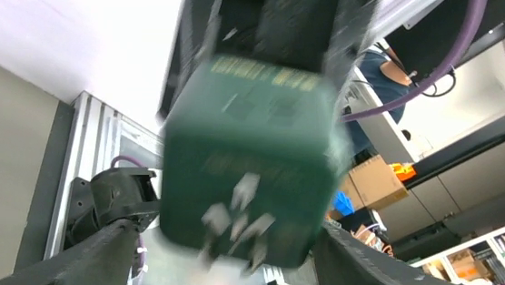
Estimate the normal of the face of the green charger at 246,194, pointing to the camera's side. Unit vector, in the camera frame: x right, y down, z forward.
(-0.11, 0.41, -0.91)
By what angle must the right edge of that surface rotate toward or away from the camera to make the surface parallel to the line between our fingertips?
turn it away from the camera by 10°
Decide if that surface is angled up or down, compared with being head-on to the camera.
down
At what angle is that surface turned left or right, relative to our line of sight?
left by 8°
